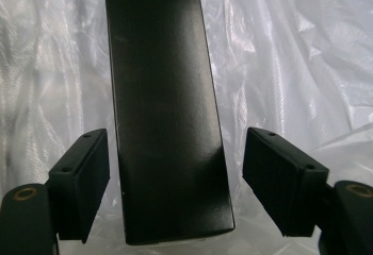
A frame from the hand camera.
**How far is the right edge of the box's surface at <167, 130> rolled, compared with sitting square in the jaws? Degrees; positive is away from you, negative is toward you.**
5

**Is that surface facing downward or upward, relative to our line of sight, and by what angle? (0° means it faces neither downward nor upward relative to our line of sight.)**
8° up

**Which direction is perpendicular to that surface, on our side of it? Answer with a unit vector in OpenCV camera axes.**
[0.21, -0.16, -0.97]

